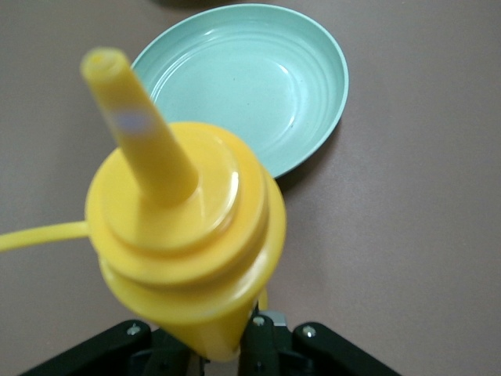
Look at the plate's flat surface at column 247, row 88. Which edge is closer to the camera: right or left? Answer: The right edge
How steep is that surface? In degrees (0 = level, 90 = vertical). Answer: 1 degree
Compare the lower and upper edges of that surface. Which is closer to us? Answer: The lower edge
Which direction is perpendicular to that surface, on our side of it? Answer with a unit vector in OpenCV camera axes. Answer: (-0.15, -0.39, -0.91)
